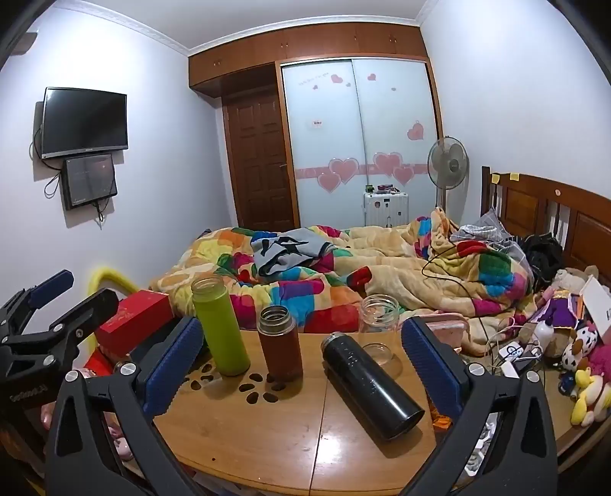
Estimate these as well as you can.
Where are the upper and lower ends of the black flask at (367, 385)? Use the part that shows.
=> (328, 336) and (406, 432)
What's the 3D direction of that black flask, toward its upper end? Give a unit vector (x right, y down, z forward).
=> [-0.36, -0.28, 0.89]
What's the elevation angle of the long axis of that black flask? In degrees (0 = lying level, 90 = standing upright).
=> 2°
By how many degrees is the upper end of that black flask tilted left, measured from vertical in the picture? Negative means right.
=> 39
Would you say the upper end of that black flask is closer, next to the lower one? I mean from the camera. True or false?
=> false
